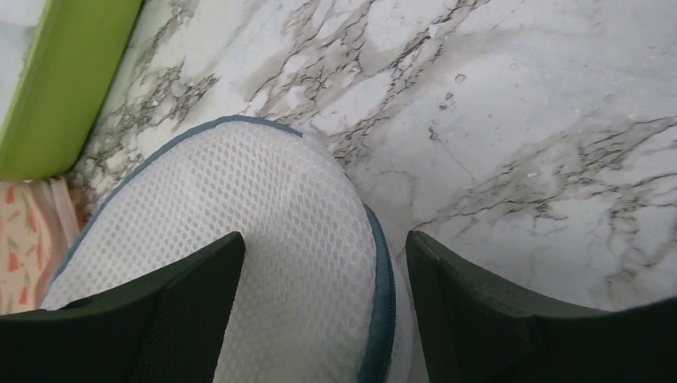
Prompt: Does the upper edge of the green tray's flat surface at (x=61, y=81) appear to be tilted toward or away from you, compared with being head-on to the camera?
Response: toward

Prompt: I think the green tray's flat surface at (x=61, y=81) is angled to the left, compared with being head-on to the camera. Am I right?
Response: no

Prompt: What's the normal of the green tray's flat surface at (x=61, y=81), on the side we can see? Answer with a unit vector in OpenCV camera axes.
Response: [0.81, 0.55, -0.18]

